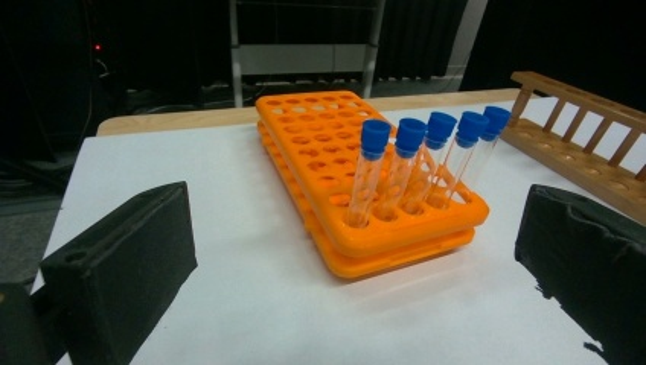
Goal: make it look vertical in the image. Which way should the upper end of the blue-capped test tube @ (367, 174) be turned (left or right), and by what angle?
turn it left by 12°
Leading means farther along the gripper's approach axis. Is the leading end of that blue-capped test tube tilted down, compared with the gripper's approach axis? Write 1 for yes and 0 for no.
1
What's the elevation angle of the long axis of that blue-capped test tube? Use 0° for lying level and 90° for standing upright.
88°
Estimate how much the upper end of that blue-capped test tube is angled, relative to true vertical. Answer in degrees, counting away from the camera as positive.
-2
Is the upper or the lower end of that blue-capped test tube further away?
the lower end
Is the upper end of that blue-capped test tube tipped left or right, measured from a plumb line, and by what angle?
right by 1°
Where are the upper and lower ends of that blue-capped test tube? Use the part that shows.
(379, 120) and (355, 227)
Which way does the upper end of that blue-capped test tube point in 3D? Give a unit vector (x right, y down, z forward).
(0.09, -0.78, -0.62)
